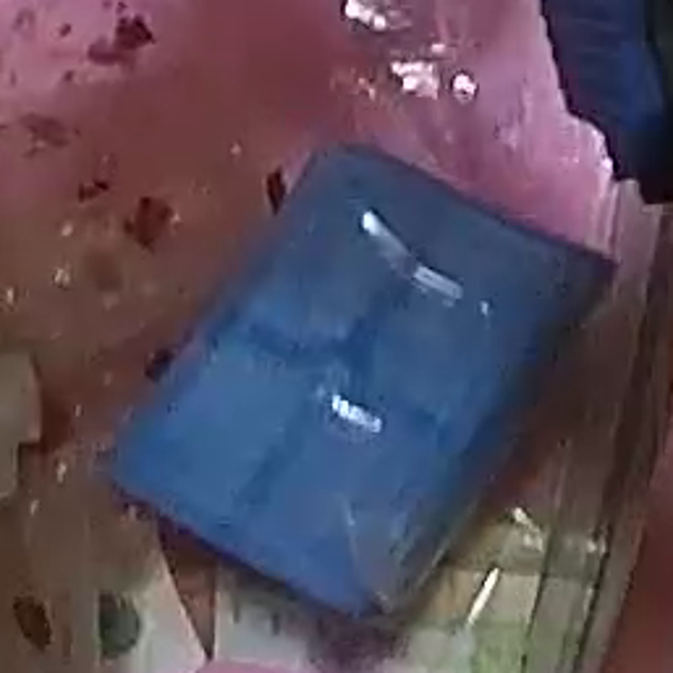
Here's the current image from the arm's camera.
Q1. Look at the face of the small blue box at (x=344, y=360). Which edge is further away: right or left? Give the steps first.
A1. Normal (right, down, forward): x=-0.18, y=-0.04, z=-0.98
Result: the left edge

